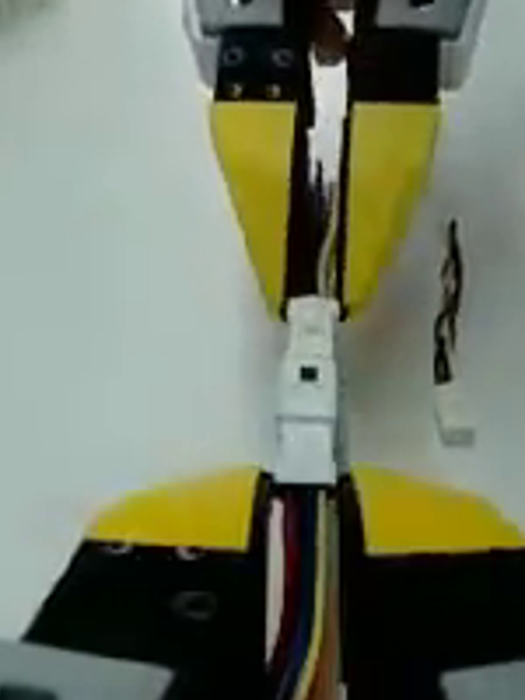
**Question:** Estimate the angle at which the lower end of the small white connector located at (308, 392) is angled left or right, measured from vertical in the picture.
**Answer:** 2° left

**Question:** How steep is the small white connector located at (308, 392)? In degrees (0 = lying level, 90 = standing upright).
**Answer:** 7°

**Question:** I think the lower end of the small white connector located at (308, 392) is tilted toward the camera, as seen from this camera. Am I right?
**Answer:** yes

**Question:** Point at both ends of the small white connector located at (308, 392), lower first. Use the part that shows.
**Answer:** (305, 485) and (311, 298)

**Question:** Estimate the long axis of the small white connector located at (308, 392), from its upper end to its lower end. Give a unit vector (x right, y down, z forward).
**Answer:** x=-0.07, y=0.78, z=-0.62

